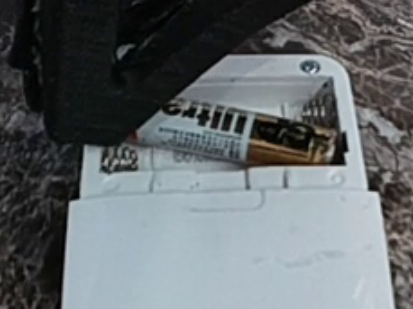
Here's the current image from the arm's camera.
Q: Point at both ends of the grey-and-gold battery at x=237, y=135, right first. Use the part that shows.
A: x=342, y=152 and x=132, y=121
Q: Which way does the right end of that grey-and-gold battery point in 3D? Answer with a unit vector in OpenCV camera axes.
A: (0.97, 0.14, -0.21)
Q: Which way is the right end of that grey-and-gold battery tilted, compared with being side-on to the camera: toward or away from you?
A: Toward.
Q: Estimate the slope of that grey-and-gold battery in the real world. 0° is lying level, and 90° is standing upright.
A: 6°.
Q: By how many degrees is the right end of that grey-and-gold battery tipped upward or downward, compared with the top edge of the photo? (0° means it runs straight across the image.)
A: 8° down.
